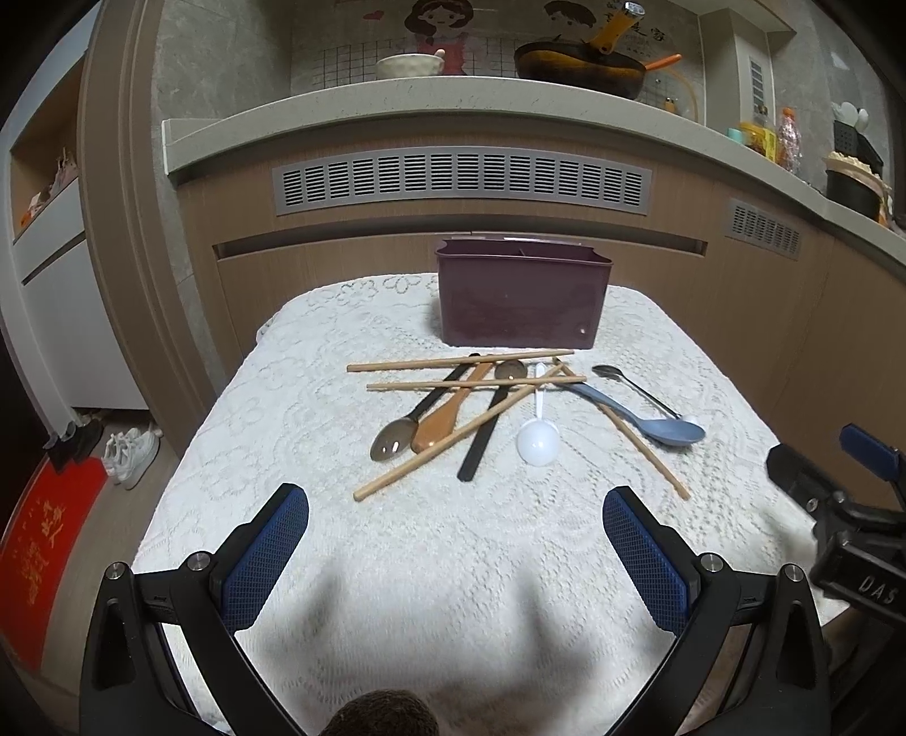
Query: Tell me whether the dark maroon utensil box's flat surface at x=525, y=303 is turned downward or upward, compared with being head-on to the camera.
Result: down
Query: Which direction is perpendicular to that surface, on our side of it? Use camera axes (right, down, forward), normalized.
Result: (-0.03, 0.55, -0.84)
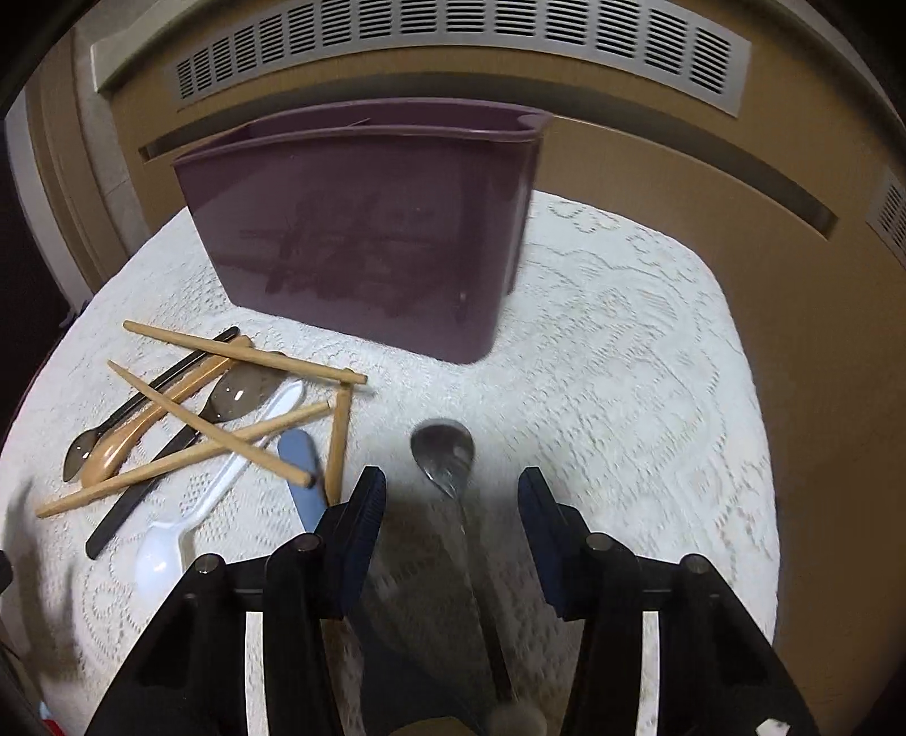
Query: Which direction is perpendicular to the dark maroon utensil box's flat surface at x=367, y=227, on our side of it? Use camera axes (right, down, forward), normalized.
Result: (-0.31, 0.73, -0.62)
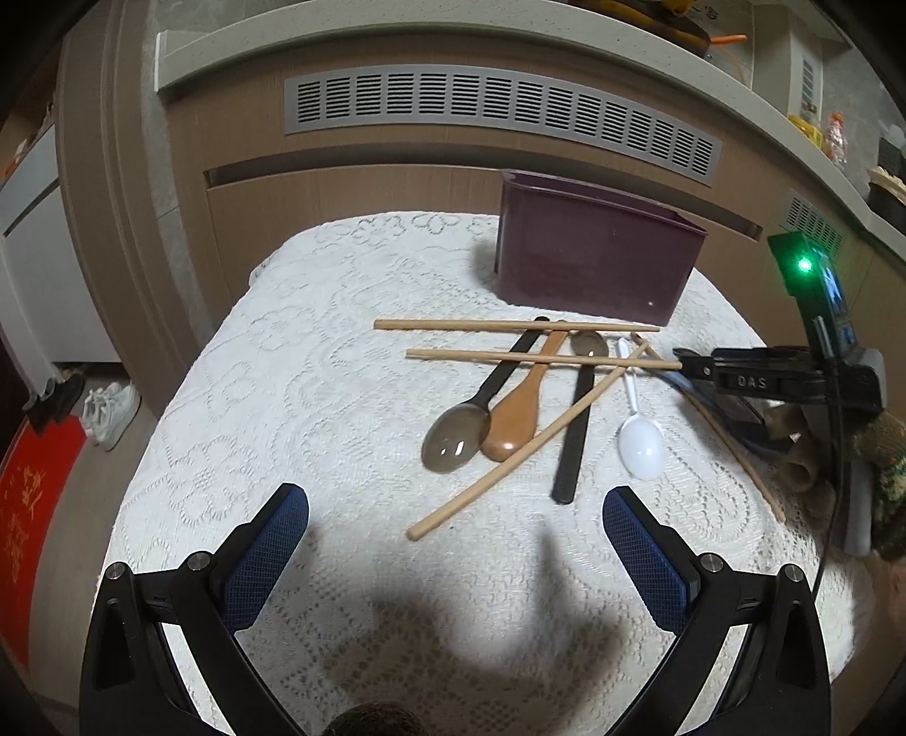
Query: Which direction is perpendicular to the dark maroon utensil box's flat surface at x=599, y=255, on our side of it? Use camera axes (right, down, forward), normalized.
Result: (-0.05, 0.65, -0.76)
